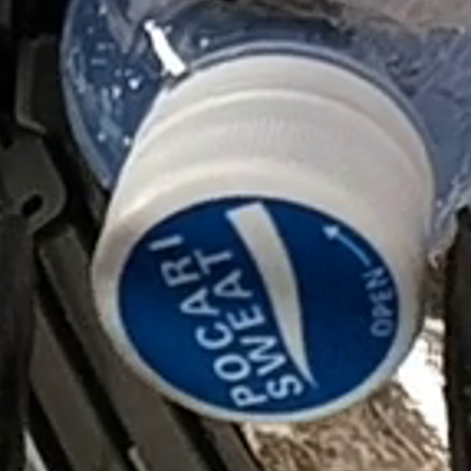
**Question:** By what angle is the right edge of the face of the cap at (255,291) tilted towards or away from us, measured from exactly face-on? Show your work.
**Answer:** Normal (right, down, forward): x=-0.09, y=0.61, z=-0.79
Result: Towards by 5°.

